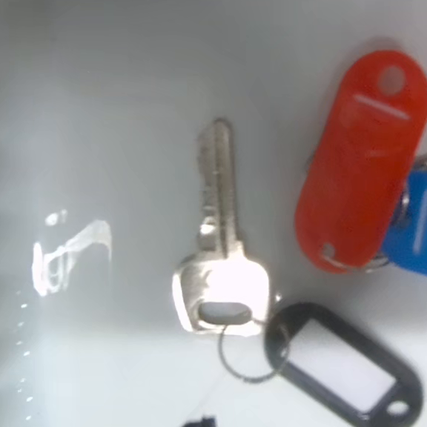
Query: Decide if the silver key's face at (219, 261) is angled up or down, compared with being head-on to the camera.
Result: down
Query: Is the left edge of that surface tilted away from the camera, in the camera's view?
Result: yes
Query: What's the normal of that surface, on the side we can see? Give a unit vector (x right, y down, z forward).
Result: (-0.19, 0.38, -0.91)
